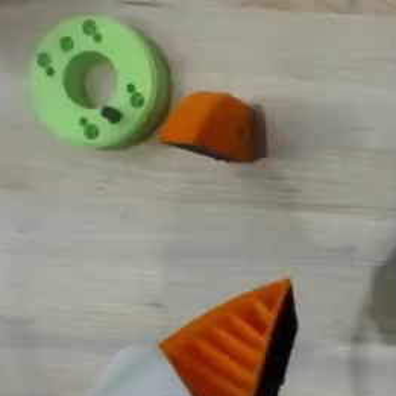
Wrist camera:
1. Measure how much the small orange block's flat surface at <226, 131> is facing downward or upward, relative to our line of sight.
Downward by 2 degrees
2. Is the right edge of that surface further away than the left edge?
Yes
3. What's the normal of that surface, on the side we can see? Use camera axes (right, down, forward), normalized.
x=0.91, y=0.03, z=-0.42
